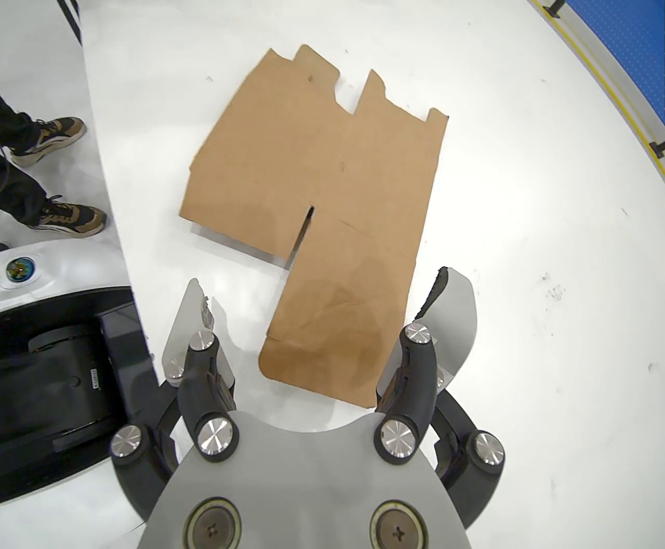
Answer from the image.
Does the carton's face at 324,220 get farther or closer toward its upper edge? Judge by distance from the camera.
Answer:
Farther.
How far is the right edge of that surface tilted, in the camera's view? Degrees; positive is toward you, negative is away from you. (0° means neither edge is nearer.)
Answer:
-17
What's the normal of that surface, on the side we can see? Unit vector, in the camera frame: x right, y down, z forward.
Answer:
(0.30, -0.18, -0.94)
